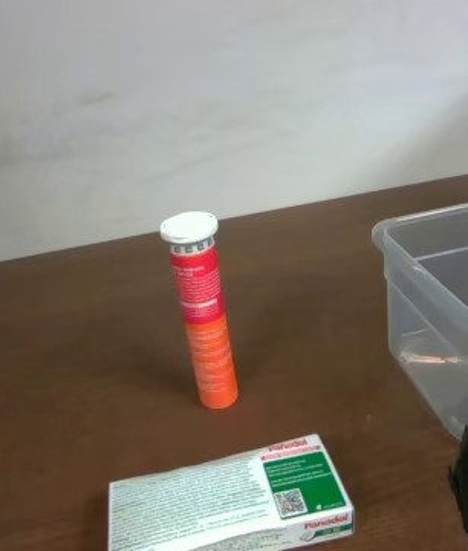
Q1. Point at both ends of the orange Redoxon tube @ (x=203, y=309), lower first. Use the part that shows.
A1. (x=220, y=408) and (x=186, y=212)

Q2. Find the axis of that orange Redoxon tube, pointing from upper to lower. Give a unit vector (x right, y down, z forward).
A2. (0.11, 0.84, 0.53)

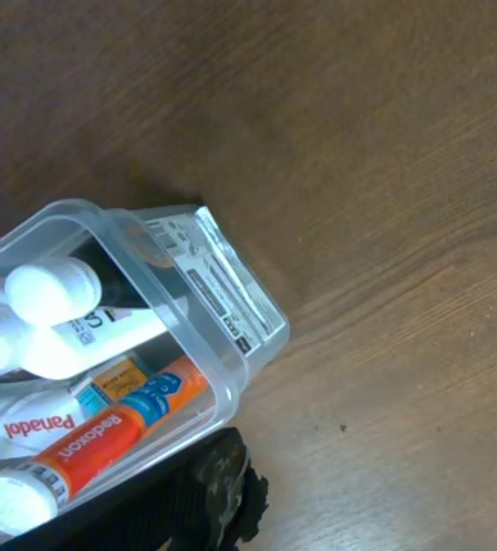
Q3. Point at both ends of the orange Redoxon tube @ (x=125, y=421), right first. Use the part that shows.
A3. (x=196, y=368) and (x=37, y=487)

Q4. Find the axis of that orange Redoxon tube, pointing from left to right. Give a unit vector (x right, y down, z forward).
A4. (0.49, -0.29, 0.82)

